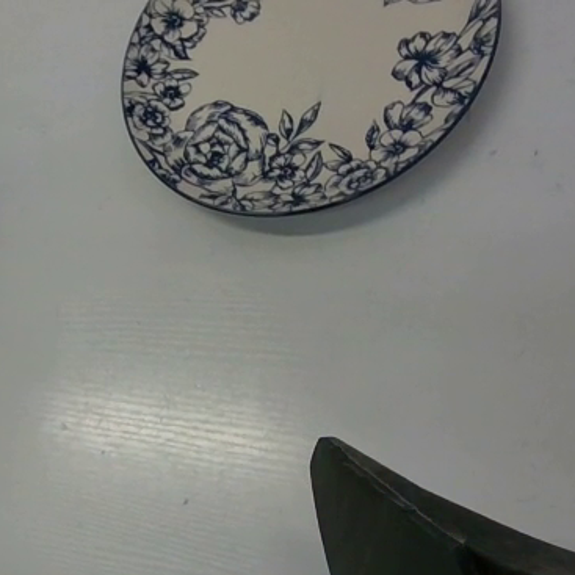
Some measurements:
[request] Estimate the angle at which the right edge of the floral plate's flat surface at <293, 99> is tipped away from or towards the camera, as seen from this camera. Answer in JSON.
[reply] {"direction": "towards", "degrees": 12}
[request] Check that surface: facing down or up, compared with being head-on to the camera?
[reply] up
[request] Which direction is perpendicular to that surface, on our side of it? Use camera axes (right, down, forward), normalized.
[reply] x=-0.16, y=-0.34, z=-0.93
